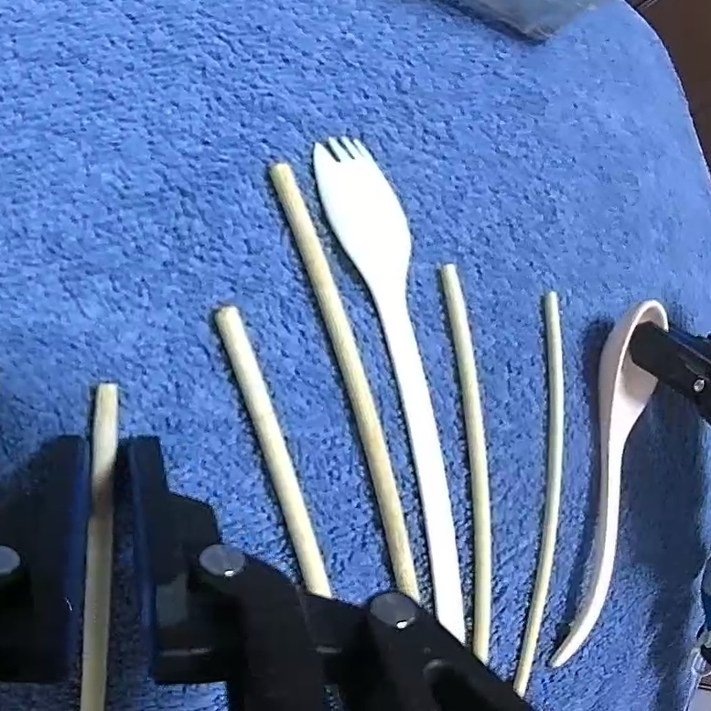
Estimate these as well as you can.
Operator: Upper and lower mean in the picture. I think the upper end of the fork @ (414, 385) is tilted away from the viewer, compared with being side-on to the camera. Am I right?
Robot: Nope.
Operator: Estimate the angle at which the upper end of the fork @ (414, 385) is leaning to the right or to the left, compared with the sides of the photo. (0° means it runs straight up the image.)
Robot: 12° left.
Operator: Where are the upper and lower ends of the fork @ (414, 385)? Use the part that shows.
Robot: (337, 135) and (449, 642)
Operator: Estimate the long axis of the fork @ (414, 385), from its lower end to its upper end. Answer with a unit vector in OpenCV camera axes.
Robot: (-0.26, -0.96, -0.07)
